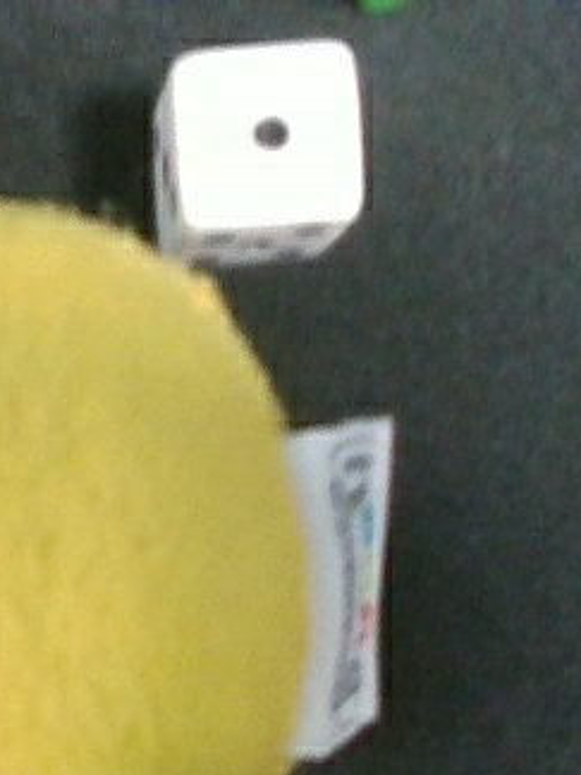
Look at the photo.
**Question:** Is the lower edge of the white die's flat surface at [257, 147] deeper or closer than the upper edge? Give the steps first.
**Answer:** Normal (right, down, forward): (0.19, -0.14, -0.97)
Result: closer

